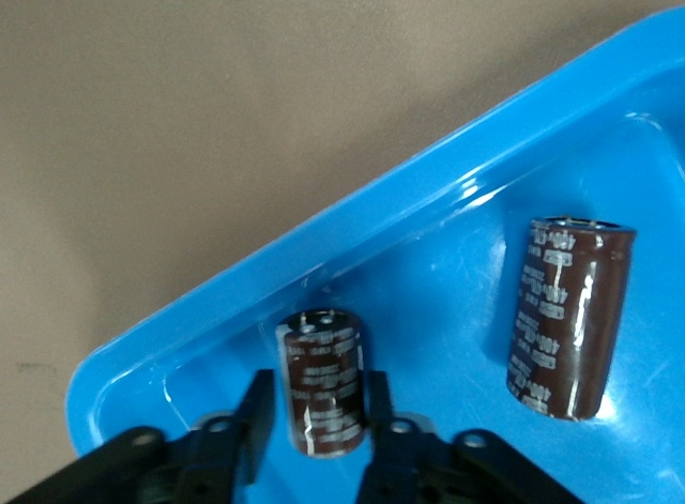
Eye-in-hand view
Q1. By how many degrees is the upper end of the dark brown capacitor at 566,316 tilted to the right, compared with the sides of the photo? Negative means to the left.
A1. 11

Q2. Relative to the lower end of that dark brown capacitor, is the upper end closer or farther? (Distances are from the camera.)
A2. Closer.

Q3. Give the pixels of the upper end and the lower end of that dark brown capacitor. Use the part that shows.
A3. 584,219 and 547,415

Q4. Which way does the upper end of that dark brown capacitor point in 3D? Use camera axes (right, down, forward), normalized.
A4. [0.05, -0.97, -0.23]

